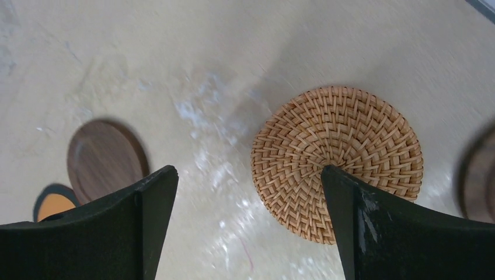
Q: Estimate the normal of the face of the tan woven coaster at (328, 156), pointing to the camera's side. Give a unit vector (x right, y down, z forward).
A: [-0.34, 0.15, -0.93]
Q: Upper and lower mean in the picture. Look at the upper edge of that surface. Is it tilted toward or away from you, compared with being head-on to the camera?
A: toward
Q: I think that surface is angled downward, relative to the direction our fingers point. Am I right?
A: no
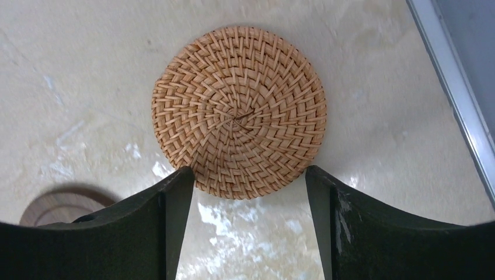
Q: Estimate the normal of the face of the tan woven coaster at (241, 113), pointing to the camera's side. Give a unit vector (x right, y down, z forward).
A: [-0.10, 0.17, -0.98]
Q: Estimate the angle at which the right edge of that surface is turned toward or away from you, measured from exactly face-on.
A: 7° toward
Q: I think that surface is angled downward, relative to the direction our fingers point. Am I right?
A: no
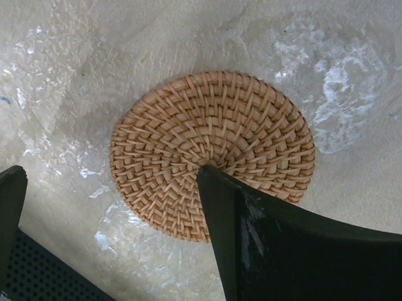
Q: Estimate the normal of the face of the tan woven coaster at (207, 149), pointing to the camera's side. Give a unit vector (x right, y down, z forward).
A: [0.02, 0.43, -0.90]
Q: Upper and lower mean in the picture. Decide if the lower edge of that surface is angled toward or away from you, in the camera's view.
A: away
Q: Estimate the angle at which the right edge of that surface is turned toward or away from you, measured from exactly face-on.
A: 2° away
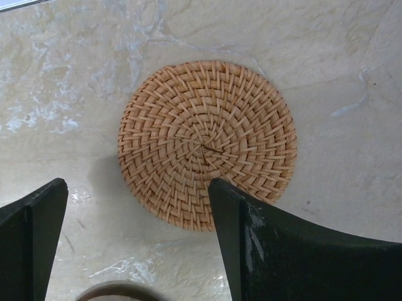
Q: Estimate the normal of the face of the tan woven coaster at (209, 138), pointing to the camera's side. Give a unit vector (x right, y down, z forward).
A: [0.05, 0.04, -1.00]
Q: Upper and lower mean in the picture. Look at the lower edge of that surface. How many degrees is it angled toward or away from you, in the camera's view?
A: 0°
